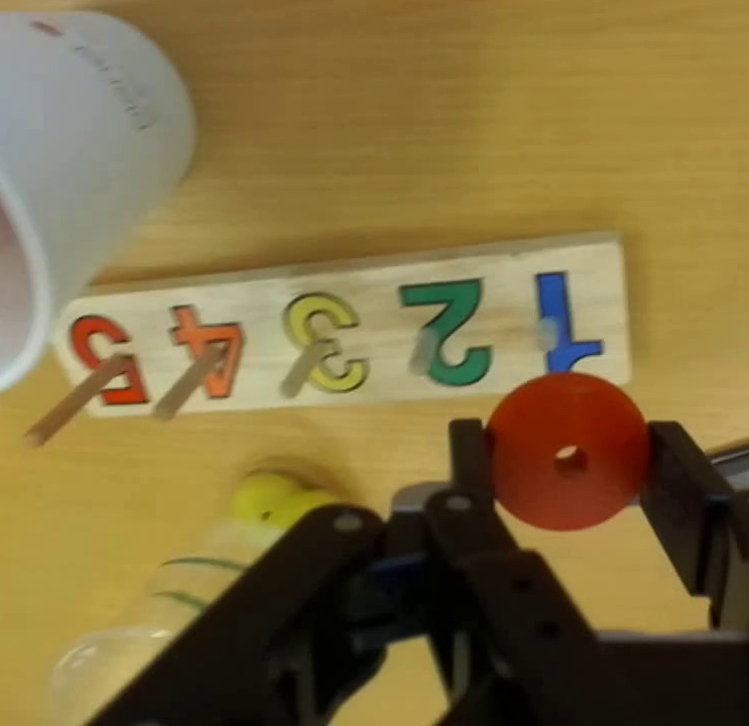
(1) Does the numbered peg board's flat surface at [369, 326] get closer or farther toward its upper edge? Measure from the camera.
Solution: closer
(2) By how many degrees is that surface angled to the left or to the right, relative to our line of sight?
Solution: 13 degrees left
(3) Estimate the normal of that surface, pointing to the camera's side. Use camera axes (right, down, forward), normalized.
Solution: [-0.19, 0.55, -0.81]
